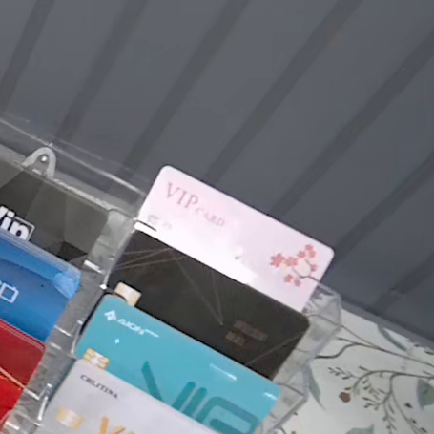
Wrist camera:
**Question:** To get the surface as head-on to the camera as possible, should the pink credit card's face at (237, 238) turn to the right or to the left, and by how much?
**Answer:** turn it 22 degrees left

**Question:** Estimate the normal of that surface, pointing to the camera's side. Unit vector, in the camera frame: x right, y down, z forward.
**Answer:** x=0.35, y=-0.10, z=-0.93

